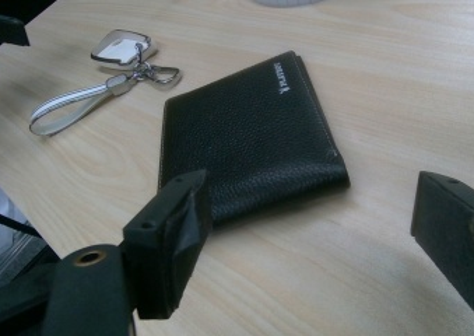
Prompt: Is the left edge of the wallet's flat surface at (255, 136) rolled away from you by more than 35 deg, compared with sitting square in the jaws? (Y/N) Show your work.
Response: Normal (right, down, forward): (-0.41, -0.55, -0.73)
Line between the fingertips: (0.99, 0.01, -0.14)
Result: N

